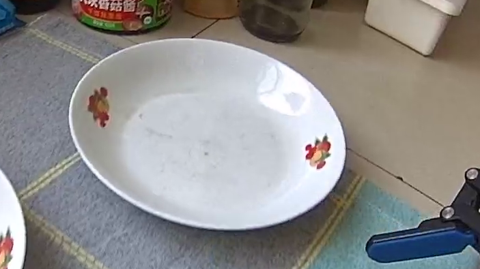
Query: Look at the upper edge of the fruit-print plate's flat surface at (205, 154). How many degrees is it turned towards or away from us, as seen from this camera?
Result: away by 46°
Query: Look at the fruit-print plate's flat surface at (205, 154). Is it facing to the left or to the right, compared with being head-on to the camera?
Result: right
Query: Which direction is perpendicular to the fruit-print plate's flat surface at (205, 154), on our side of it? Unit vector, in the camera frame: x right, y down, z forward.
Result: [0.18, -0.74, -0.64]
